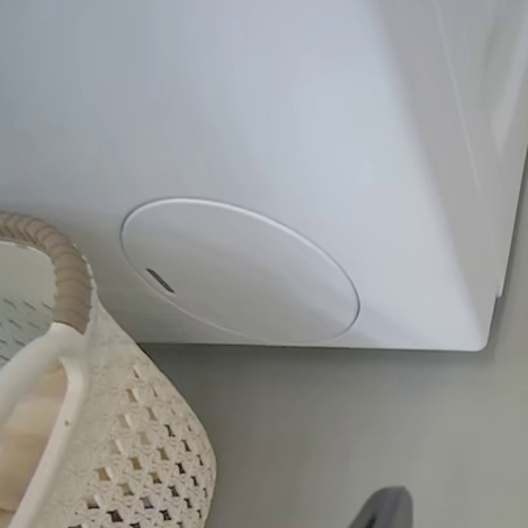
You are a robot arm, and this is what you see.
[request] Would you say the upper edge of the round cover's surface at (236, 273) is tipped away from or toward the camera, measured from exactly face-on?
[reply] toward
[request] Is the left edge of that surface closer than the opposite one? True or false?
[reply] false
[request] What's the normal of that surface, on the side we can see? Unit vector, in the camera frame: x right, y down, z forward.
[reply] x=-0.29, y=0.79, z=-0.54
